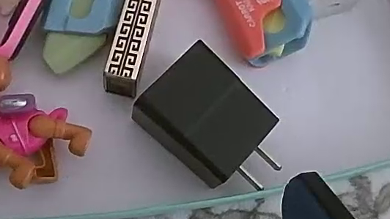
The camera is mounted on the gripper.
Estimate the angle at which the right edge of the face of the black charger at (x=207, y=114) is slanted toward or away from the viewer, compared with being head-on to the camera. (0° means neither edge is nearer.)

12 degrees away from the viewer

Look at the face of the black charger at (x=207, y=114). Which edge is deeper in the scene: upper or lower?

the upper edge

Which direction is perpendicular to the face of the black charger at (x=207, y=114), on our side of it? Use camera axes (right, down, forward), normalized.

[0.17, -0.28, -0.95]

